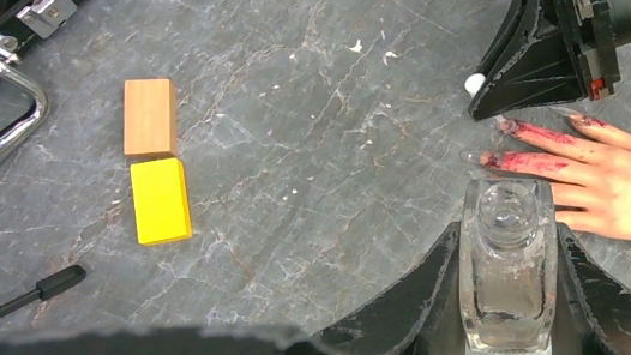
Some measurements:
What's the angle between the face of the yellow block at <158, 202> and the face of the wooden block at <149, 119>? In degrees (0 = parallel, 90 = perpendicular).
2°

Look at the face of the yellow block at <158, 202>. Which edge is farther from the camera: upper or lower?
Upper

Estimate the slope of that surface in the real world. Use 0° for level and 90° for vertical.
4°

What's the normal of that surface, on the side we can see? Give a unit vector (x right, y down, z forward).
(-0.01, -0.24, -0.97)

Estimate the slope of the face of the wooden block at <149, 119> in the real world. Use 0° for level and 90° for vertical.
2°

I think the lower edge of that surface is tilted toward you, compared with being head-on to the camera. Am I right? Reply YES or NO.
YES

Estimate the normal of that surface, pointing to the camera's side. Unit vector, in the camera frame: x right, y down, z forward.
(-0.05, -0.25, -0.97)

